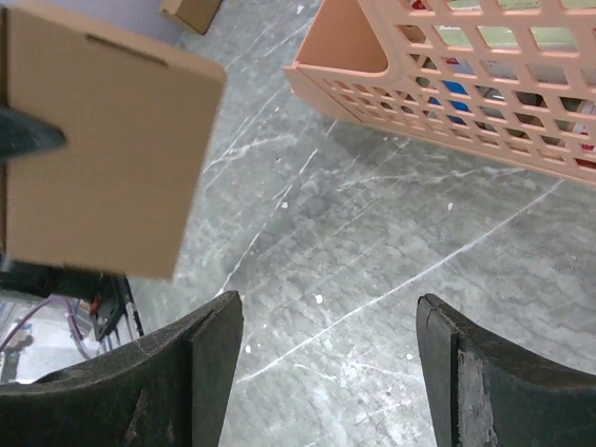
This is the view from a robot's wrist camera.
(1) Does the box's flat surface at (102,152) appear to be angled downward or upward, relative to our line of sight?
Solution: down
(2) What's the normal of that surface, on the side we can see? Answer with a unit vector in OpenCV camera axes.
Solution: x=0.23, y=0.51, z=-0.83
